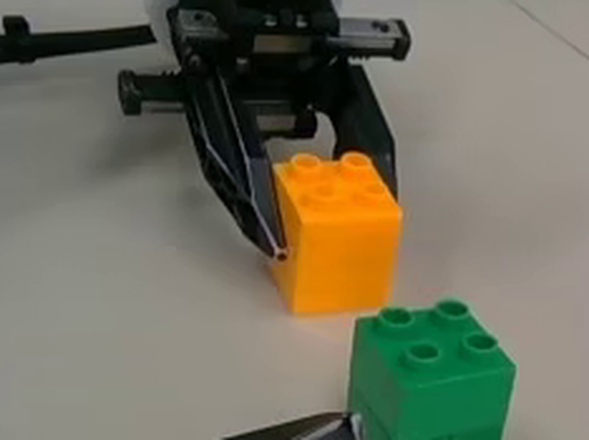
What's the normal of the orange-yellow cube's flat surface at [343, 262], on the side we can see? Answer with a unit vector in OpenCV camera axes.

x=0.26, y=0.49, z=-0.83

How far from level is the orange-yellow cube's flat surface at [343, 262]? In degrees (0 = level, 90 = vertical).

89°.

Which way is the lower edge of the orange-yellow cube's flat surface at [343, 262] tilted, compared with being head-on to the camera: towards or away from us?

Away from us.

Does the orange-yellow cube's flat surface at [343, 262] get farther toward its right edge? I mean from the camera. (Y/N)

Y

